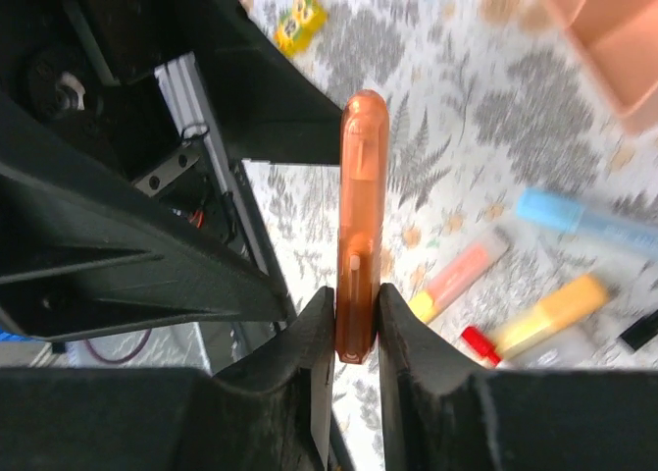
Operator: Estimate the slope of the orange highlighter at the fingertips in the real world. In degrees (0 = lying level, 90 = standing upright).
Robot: 23°
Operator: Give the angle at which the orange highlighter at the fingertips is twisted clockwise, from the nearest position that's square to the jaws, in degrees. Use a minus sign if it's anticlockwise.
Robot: 4
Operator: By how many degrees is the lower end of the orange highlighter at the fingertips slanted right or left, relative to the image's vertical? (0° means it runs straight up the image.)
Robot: 3° left
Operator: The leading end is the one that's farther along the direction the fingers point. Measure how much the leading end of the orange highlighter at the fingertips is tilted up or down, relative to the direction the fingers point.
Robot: 59° up
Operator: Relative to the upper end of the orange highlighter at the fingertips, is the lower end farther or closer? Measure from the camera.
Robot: farther
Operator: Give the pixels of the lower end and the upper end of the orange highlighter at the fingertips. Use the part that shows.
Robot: (x=352, y=363) and (x=367, y=89)
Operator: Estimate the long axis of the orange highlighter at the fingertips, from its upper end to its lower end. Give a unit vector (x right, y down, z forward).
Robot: (-0.03, 0.95, 0.31)
